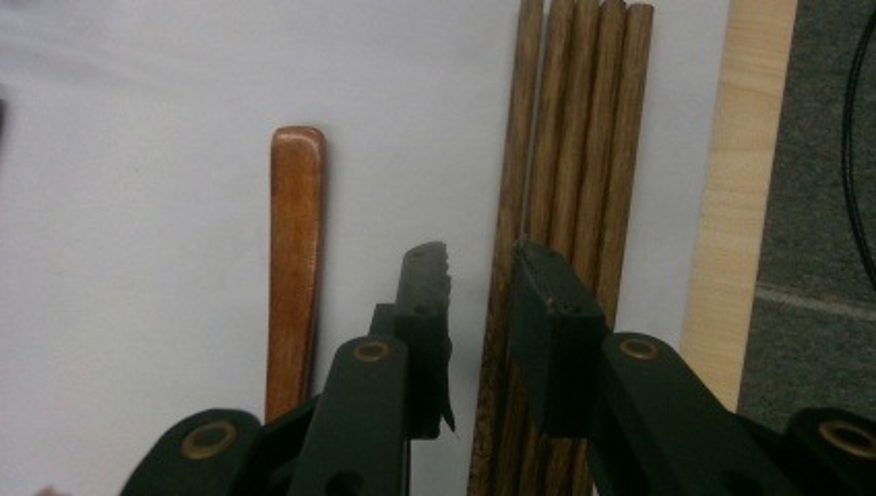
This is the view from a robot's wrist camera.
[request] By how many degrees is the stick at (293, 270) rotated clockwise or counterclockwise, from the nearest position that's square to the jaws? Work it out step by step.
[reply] Ends: upper (297, 126); lower (289, 419)
Axis, lower to upper (right, down, forward): (0.01, -1.00, 0.06)
Fingers: (0.00, -0.31, 0.95)
Result: 0 degrees
